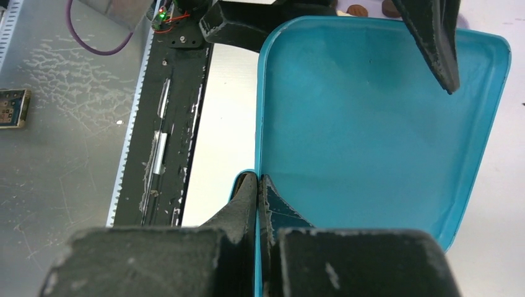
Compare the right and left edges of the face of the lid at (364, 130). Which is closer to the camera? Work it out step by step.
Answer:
Normal (right, down, forward): x=0.29, y=0.32, z=-0.90
Result: The left edge.
